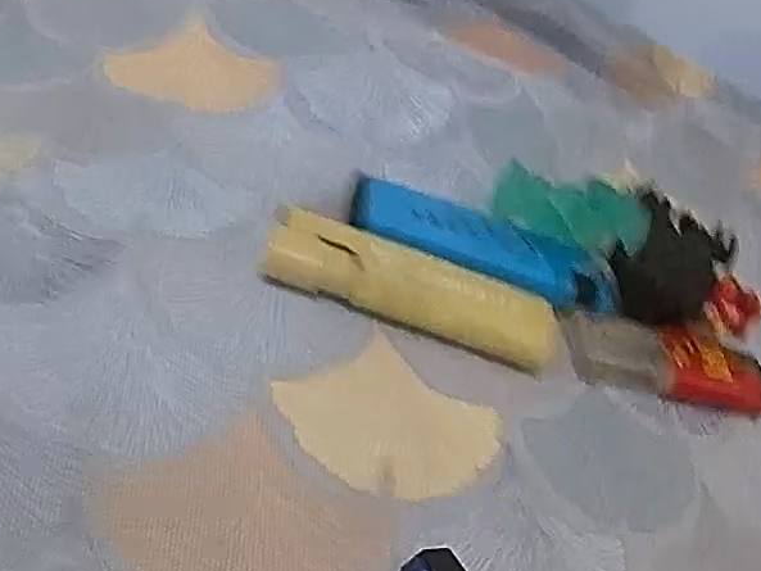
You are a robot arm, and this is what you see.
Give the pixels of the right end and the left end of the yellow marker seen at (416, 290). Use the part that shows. (559, 347) and (269, 236)
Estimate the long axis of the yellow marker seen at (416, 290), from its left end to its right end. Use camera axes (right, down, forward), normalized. [0.93, 0.34, 0.14]
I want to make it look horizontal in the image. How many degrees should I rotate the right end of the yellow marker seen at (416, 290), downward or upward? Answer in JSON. {"turn": "up", "degrees": 21}
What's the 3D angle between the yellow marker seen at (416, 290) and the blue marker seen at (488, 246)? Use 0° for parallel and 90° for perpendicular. 2°
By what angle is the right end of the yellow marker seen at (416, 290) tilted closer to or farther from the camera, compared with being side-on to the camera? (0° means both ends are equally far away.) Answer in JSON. {"direction": "farther", "degrees": 11}
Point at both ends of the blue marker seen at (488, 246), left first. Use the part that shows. (353, 196) and (621, 300)
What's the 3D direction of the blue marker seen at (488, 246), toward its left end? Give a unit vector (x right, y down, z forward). [-0.93, -0.32, -0.17]
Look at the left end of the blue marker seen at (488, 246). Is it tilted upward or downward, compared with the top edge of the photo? up
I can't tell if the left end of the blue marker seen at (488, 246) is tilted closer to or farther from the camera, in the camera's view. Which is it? closer
